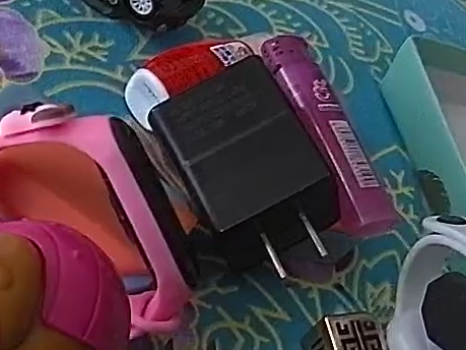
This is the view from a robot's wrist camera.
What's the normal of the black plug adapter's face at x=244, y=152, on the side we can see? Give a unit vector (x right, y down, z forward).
[-0.20, -0.49, -0.85]
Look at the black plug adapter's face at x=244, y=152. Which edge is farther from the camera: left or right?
Left.
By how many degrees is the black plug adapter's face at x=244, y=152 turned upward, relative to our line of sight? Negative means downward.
32
